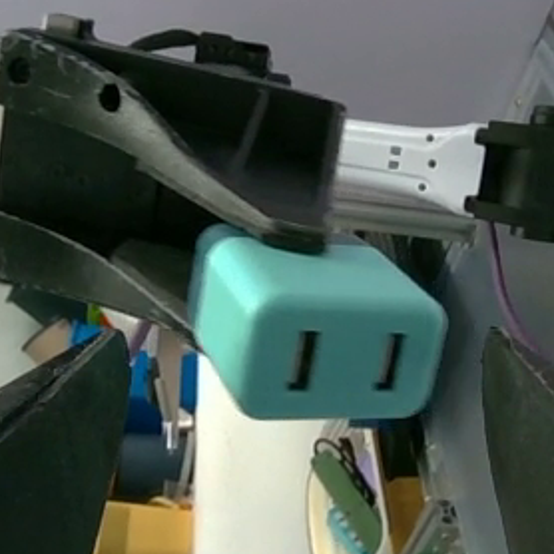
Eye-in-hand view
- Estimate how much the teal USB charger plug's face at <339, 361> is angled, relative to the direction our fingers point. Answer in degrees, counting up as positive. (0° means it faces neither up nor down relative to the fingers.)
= 31
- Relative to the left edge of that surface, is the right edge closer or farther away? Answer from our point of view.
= Farther away
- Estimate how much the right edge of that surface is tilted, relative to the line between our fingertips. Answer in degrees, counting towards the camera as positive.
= -18
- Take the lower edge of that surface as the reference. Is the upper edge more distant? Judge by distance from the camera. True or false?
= False
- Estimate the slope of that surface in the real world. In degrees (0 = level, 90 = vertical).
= 83°
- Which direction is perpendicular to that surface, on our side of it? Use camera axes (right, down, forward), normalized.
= [0.23, 0.35, -0.91]
